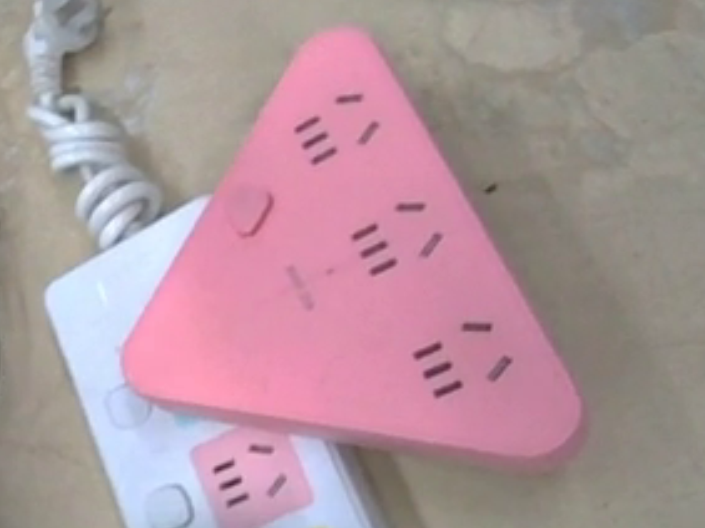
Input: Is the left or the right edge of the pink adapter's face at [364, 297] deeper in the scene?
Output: left
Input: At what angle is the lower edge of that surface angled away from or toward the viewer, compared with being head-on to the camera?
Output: 15° toward
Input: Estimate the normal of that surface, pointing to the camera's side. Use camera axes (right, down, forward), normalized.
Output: [-0.20, -0.27, -0.94]
